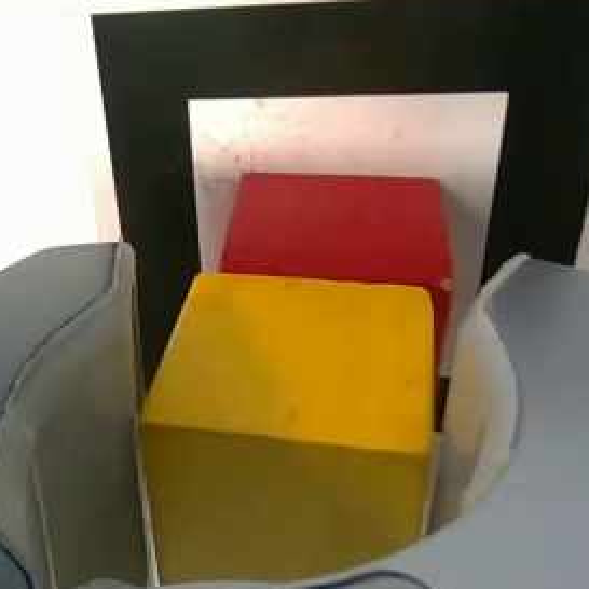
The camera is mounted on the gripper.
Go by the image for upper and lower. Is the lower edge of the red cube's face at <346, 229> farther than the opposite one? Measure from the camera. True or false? False
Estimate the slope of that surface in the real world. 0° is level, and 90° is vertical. 90°
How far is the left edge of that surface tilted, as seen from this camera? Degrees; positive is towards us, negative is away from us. 4
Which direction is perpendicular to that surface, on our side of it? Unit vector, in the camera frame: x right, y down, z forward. x=0.01, y=-0.82, z=-0.57
